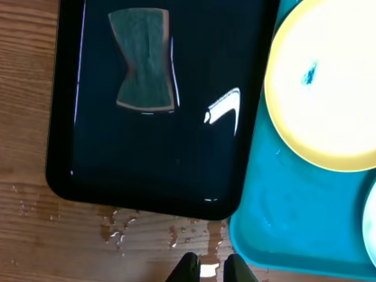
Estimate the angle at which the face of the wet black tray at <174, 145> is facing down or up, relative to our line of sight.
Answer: Down by 8°.
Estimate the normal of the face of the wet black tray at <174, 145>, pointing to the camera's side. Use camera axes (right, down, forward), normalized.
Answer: (-0.02, 0.13, -0.99)
